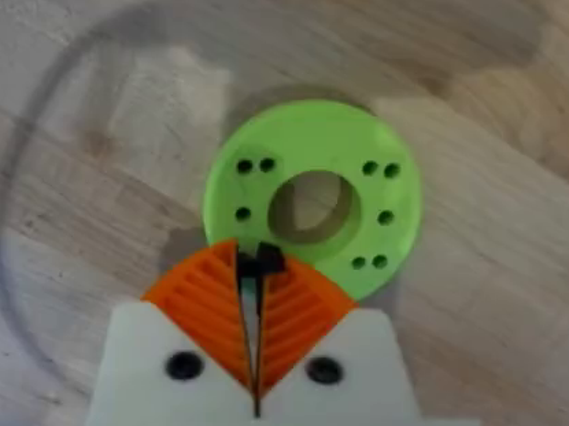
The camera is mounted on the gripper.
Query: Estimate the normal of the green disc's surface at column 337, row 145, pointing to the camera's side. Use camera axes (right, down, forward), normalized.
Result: x=0.11, y=0.29, z=-0.95
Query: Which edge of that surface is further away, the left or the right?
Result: the right edge
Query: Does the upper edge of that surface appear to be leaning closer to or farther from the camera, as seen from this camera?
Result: closer to the camera
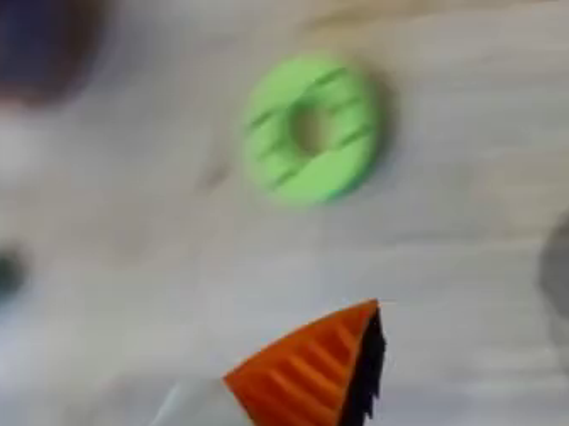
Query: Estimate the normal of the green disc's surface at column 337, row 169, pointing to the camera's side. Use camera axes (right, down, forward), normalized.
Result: x=-0.57, y=0.03, z=-0.82
